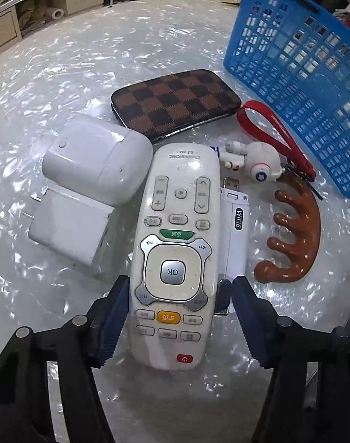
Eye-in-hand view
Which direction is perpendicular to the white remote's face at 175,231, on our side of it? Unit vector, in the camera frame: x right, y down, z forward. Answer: x=0.02, y=-0.26, z=-0.96
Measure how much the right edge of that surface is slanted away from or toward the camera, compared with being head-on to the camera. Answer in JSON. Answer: {"direction": "away", "degrees": 1}
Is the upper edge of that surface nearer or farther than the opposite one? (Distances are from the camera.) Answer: farther
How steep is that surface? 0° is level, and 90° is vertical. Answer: 9°
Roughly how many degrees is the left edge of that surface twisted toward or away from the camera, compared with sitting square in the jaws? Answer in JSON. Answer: {"direction": "toward", "degrees": 3}
